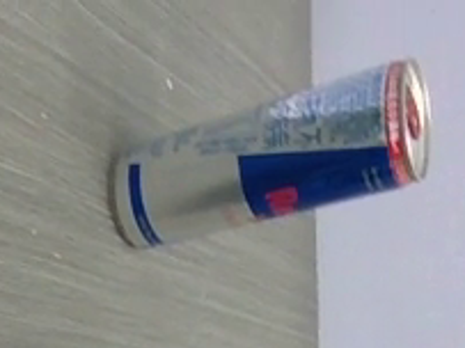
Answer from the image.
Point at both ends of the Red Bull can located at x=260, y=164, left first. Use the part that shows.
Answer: x=114, y=206 and x=430, y=116
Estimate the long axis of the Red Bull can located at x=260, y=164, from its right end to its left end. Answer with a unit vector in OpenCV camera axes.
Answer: [-0.94, 0.20, 0.27]
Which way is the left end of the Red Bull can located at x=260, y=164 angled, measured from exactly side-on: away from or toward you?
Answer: Away
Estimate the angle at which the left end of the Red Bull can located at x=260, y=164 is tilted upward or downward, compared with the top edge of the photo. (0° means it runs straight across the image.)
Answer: 16 deg down
